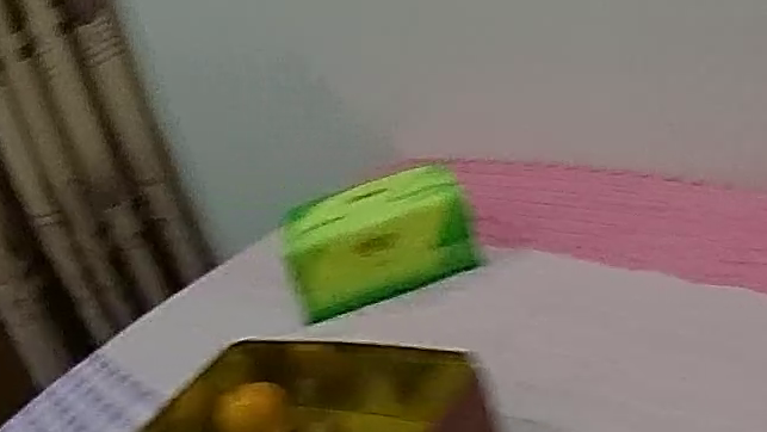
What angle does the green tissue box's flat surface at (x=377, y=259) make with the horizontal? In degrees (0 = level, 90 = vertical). 88 degrees
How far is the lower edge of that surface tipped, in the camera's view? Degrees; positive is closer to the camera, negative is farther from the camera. -20
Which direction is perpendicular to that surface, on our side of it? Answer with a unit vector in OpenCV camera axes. [0.09, 0.29, -0.95]
